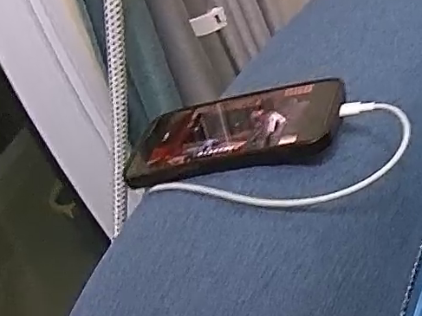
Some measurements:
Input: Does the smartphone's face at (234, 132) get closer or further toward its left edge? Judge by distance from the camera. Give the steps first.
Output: Normal (right, down, forward): [-0.40, -0.76, -0.52]
Result: further
